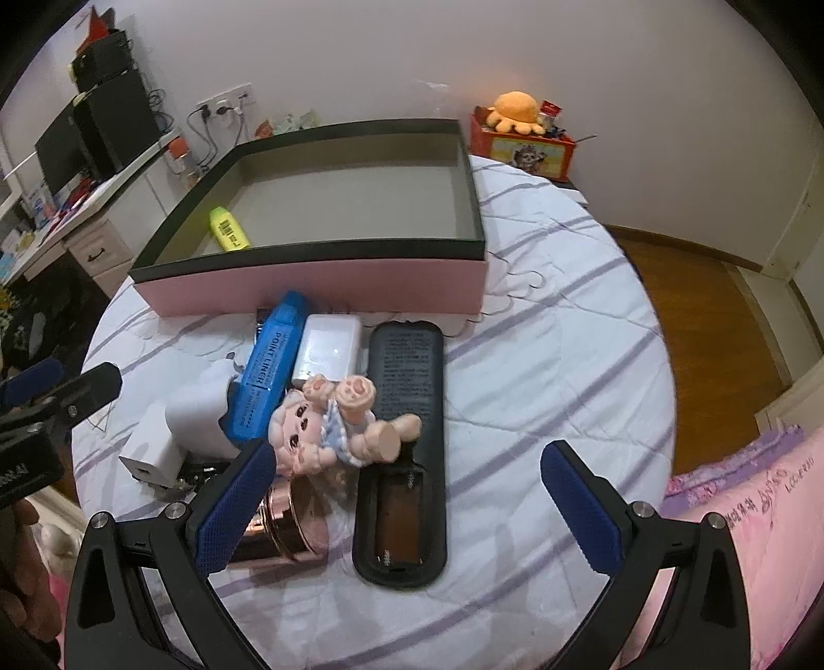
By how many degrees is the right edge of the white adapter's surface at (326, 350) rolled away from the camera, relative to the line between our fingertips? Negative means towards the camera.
-1
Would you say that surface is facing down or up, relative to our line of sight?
up
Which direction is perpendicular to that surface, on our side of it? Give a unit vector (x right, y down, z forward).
x=0.00, y=-0.57, z=-0.82
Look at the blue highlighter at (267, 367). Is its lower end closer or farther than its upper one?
closer
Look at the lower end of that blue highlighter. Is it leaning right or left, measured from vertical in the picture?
left
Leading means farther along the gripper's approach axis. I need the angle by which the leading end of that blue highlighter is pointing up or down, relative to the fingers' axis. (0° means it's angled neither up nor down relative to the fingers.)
39 degrees up
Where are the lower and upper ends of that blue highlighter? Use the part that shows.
(242, 444) and (297, 292)
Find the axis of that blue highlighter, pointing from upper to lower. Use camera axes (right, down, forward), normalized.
x=-0.07, y=0.77, z=-0.63
